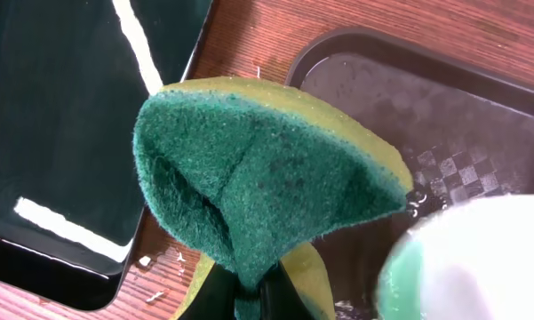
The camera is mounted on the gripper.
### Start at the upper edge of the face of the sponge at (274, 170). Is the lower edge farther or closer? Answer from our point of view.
Farther

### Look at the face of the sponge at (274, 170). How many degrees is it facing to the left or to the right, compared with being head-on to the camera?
Left by 1°

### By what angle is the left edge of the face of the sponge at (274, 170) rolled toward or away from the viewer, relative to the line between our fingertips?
Away by 6°

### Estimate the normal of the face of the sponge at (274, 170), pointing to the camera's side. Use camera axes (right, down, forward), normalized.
(-0.04, 0.29, -0.96)

